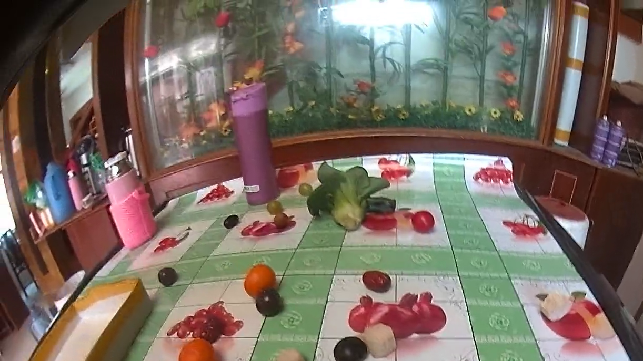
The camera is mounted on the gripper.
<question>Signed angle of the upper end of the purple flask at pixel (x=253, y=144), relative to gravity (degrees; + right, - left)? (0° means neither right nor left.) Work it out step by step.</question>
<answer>Ends: upper (x=245, y=85); lower (x=264, y=203)
Axis, lower to upper (right, down, forward): x=-0.13, y=-0.95, z=-0.29
Up: x=-0.12, y=-0.95, z=-0.29
Result: -1</answer>
